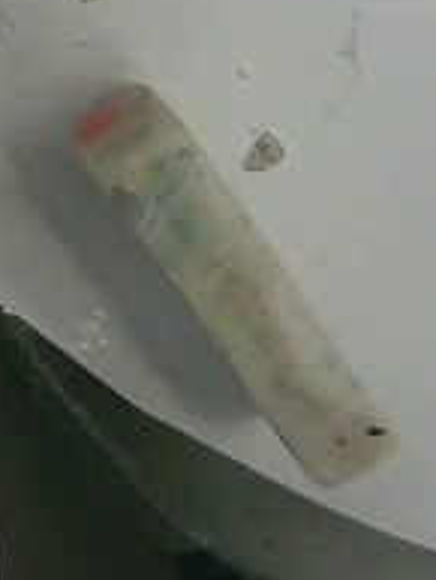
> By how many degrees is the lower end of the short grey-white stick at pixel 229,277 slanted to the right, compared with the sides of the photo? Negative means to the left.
34
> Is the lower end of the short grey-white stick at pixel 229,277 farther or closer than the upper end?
farther
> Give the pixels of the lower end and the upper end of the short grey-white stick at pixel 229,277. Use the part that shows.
364,475 and 105,95
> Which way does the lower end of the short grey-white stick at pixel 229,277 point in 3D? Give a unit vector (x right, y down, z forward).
(0.48, 0.74, 0.48)
